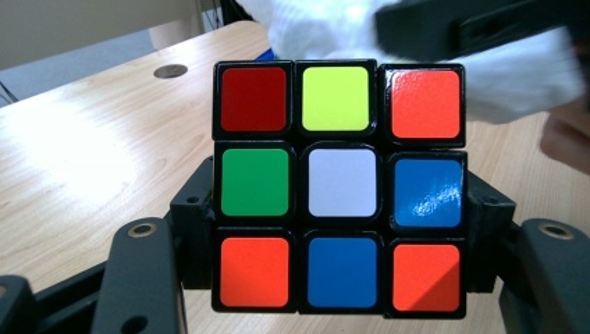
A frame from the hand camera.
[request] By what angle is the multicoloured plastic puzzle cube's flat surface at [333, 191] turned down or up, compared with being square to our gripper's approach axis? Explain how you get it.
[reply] Normal (right, down, forward): (-0.04, 0.04, -1.00)
Fingers: (0.00, -0.30, 0.95)
Result: 15 degrees up
